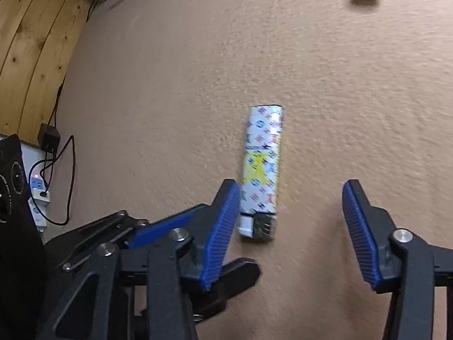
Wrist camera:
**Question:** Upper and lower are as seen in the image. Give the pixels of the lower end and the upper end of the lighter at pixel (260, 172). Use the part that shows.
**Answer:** (256, 240) and (266, 103)

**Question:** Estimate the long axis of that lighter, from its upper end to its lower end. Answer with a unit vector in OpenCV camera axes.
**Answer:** (-0.10, 0.99, -0.04)

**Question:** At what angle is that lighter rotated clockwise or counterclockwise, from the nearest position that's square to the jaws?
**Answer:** CW by 4°

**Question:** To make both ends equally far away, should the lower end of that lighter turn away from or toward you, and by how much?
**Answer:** turn it away from me by 3°

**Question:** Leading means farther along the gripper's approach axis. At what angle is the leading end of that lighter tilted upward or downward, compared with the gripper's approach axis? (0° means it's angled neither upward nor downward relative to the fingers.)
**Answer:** up by 60°

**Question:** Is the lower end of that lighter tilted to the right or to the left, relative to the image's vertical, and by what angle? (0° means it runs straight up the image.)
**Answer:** left by 4°

